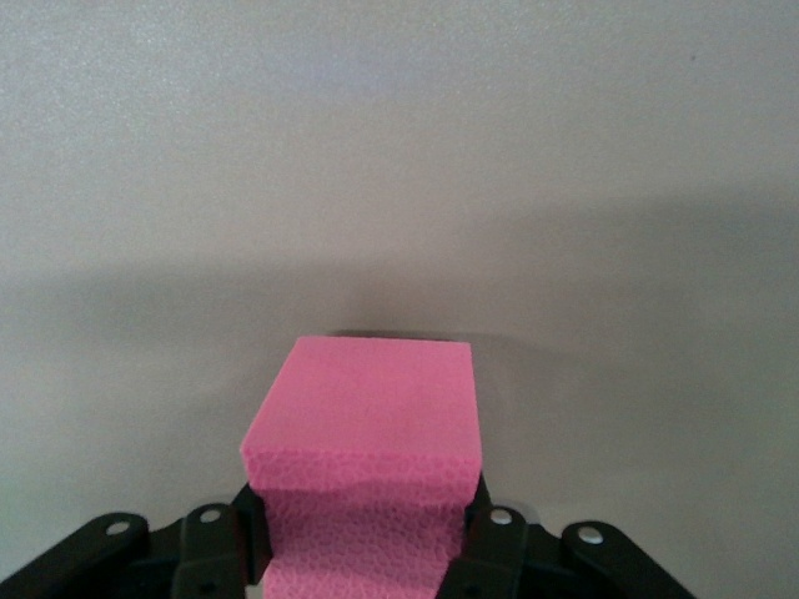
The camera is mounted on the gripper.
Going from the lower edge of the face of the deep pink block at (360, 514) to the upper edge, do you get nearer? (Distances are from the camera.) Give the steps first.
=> Normal (right, down, forward): x=-0.04, y=0.37, z=-0.93
Result: Yes
